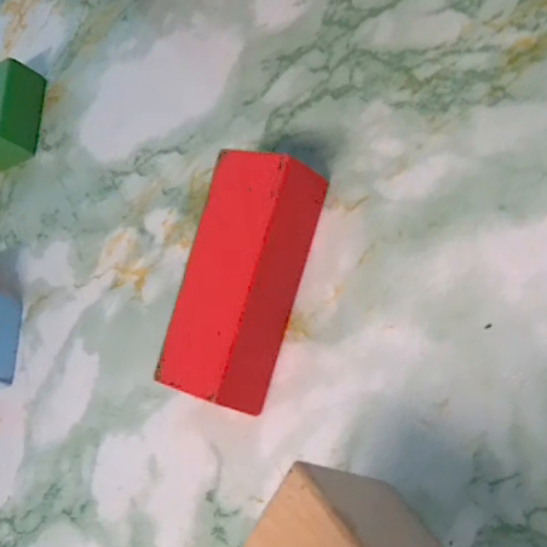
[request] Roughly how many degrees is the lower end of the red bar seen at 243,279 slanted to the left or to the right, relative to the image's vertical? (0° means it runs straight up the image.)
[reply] Left by 16 degrees.
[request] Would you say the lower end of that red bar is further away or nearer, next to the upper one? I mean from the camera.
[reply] Nearer.
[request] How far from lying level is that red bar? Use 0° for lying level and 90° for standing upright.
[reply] 0 degrees.
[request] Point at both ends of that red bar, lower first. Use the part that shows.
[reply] 208,401 and 279,152
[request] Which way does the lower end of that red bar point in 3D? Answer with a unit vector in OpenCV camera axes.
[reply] (-0.31, 0.94, -0.16)
